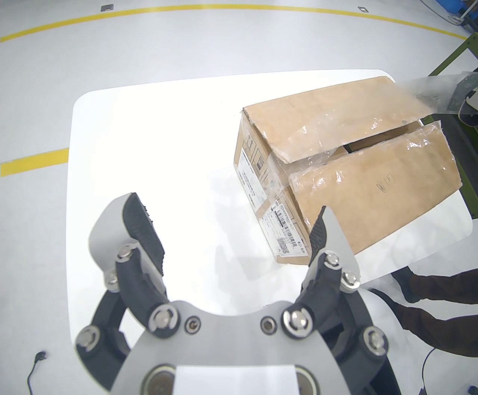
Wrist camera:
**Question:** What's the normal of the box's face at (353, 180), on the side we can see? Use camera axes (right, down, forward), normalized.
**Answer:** [0.17, -0.26, -0.95]

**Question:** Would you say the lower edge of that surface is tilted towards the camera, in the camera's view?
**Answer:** Yes.

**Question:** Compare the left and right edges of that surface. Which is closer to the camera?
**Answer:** Left.

